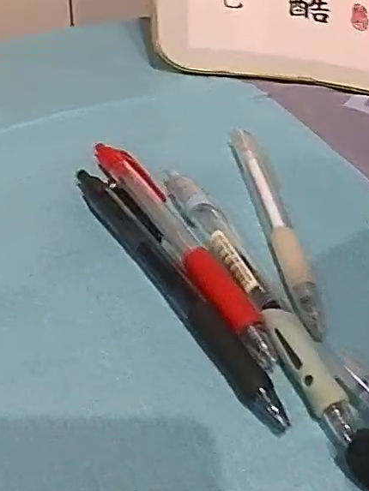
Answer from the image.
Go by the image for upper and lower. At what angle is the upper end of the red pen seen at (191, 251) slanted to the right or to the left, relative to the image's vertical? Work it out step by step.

Ends: upper (99, 142); lower (275, 366)
Result: To the left by 38°

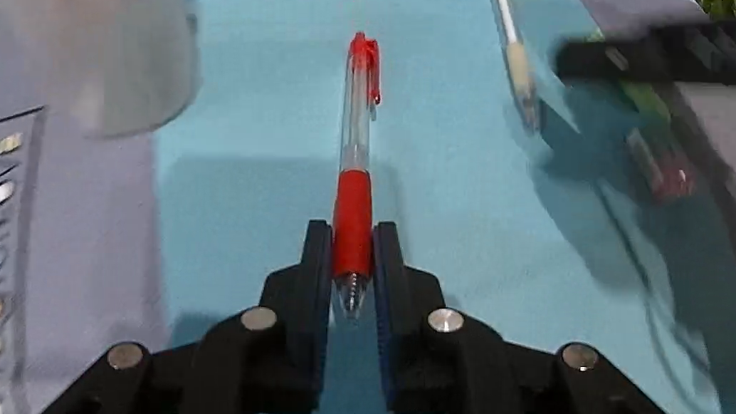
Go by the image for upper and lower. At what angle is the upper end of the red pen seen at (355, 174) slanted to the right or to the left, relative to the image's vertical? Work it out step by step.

Ends: upper (362, 32); lower (348, 316)
Result: To the right by 3°

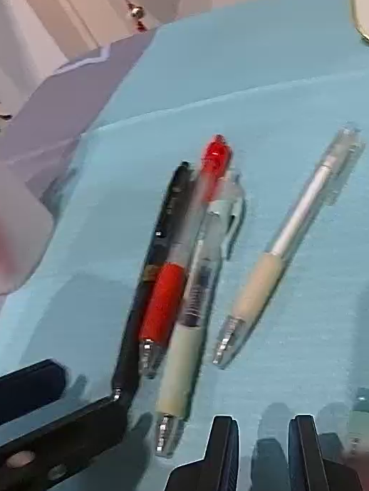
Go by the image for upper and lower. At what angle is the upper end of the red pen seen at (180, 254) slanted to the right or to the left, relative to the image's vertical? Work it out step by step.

Ends: upper (224, 137); lower (142, 374)
Result: To the right by 19°

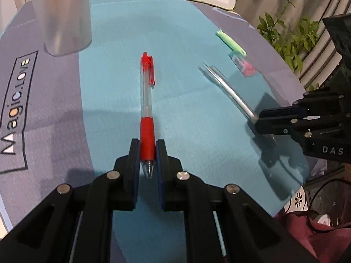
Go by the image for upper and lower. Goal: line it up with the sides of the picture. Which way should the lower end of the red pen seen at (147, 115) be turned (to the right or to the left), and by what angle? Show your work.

Ends: lower (147, 178); upper (146, 52)
Result: 0°

